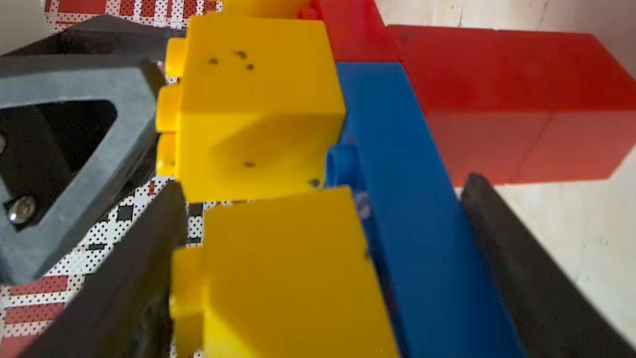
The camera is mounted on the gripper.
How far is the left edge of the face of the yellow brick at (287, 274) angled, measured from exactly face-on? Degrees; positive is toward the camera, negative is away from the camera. 4
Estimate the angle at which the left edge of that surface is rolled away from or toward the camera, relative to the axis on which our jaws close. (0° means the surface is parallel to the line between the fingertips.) toward by 6 deg
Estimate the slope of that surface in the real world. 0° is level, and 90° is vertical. 85 deg
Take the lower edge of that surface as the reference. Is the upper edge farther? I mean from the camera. yes
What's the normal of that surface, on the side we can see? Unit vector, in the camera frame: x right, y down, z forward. x=0.11, y=-0.55, z=-0.83
